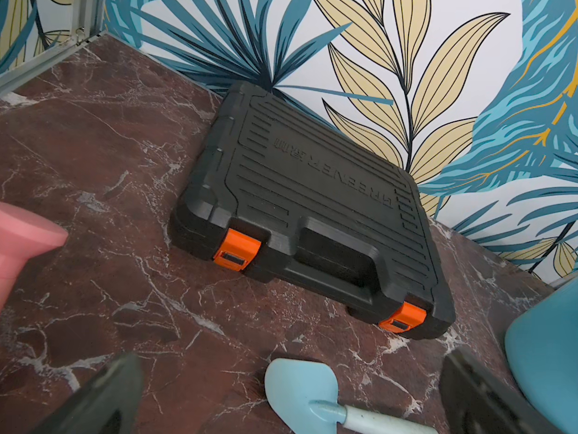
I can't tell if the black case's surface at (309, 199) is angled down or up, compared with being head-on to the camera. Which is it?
up
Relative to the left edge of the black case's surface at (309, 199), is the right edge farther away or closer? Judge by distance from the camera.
farther away
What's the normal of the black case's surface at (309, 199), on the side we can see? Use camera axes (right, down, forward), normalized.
(0.48, -0.57, -0.67)
